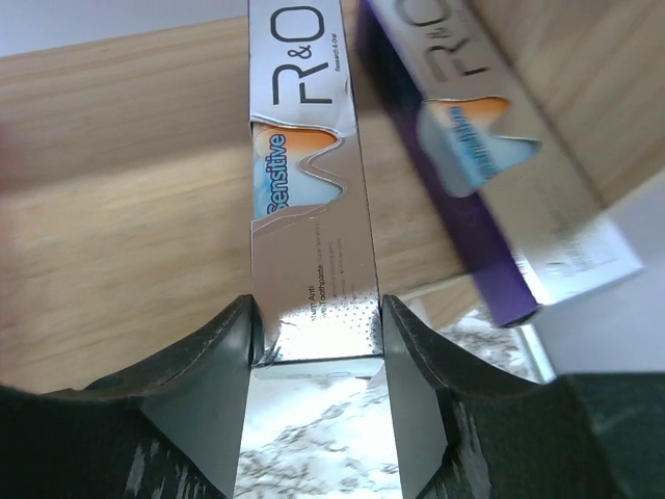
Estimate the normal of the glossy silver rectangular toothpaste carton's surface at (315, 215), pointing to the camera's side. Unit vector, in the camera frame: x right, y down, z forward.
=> [0.00, -0.39, -0.92]
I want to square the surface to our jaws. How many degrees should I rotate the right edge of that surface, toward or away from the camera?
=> turn it 1 deg toward the camera
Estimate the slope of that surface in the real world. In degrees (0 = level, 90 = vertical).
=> 3 deg
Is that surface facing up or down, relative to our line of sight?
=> up
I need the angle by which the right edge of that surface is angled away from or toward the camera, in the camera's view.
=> 2 deg toward
